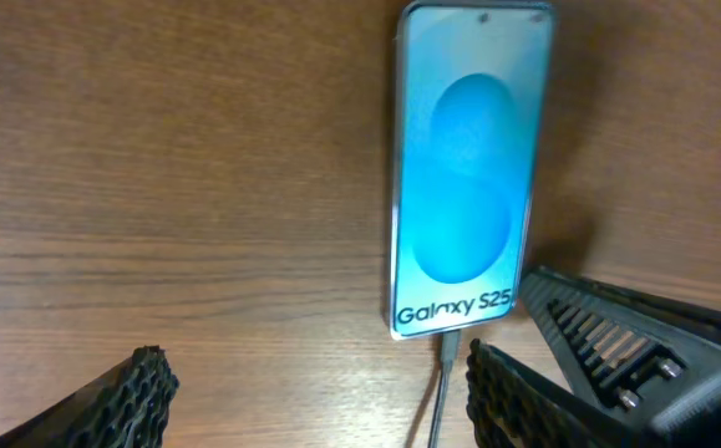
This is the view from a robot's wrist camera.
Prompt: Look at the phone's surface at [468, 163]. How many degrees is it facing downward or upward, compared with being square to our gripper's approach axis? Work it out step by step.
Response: Normal (right, down, forward): x=0.35, y=0.30, z=-0.89
Fingers: x=-0.08, y=-0.44, z=0.90
Result: 8 degrees up

